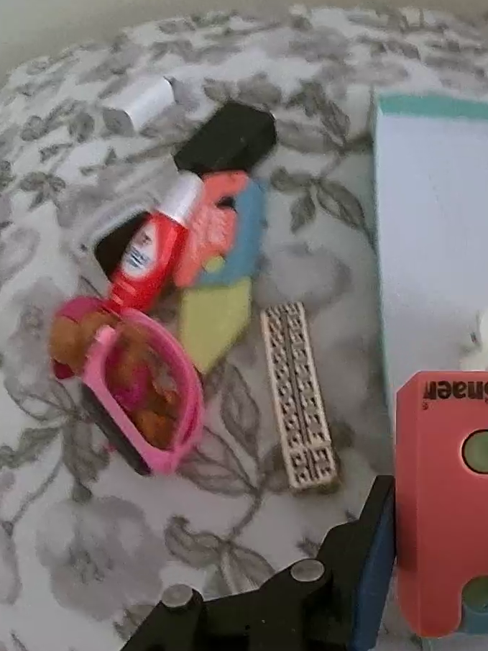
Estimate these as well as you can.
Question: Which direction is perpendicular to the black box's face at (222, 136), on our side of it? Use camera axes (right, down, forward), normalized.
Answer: x=-0.27, y=-0.38, z=-0.89

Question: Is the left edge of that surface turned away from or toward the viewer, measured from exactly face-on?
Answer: away

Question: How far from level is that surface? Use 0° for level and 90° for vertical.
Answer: 5°

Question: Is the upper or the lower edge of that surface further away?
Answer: upper

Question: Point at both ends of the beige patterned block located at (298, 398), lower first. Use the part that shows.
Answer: (321, 491) and (280, 304)

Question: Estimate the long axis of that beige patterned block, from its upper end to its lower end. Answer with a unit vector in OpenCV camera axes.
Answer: x=0.13, y=0.88, z=-0.46

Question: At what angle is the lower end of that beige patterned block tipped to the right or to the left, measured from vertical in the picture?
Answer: right by 12°

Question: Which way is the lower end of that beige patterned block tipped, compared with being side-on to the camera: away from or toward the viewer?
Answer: toward

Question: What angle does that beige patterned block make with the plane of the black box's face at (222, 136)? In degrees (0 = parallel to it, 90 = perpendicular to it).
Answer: 3°

